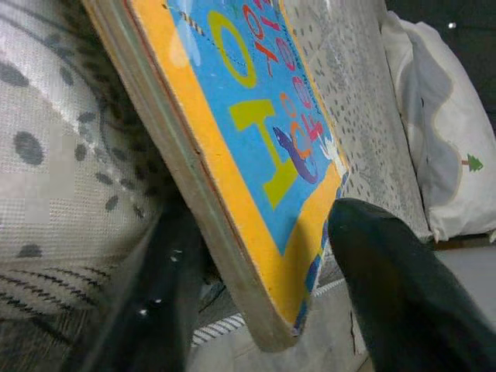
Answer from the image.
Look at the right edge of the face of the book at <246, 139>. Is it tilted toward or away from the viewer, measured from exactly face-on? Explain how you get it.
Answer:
Normal (right, down, forward): [0.83, -0.32, -0.45]
Result: away
